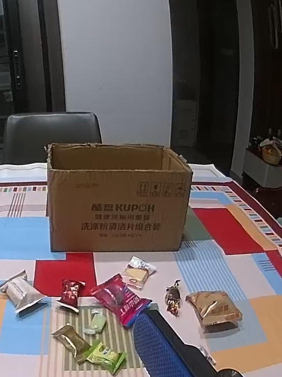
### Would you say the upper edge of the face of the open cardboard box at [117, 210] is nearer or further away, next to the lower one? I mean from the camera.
Nearer

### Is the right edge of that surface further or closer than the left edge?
Further

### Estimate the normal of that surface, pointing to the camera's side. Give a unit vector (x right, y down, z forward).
[0.22, 0.42, -0.88]

